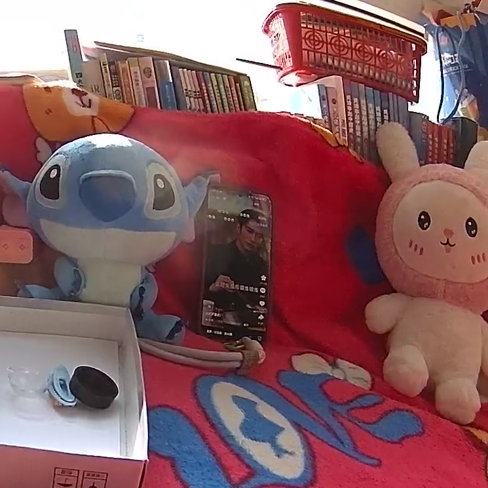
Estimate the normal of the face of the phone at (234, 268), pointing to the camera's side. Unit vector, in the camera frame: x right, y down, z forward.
x=0.29, y=-0.20, z=-0.94
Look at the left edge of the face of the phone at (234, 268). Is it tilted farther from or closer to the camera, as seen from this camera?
closer
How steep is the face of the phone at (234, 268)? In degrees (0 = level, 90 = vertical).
66 degrees
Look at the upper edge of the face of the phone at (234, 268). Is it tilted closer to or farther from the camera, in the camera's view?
farther
